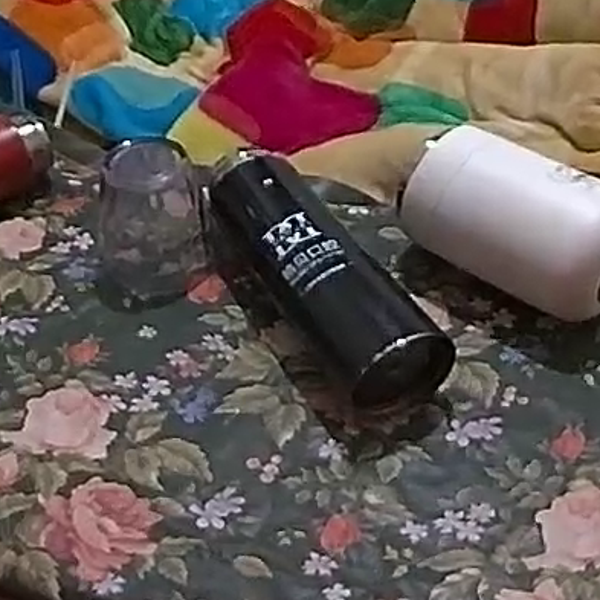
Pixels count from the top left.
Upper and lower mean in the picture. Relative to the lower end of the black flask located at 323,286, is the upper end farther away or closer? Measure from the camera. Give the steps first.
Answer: Ends: upper 218,171; lower 431,396
Axis, lower to upper (right, down, forward): (-0.49, -0.58, 0.65)
Result: farther away
